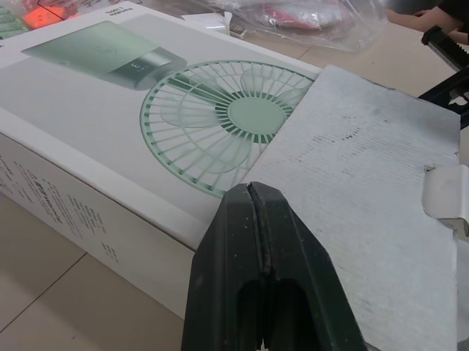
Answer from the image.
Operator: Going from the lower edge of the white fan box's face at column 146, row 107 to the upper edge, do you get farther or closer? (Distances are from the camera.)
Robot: Farther
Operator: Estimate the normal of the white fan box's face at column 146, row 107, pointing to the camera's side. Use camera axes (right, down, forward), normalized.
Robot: (0.13, -0.65, -0.75)
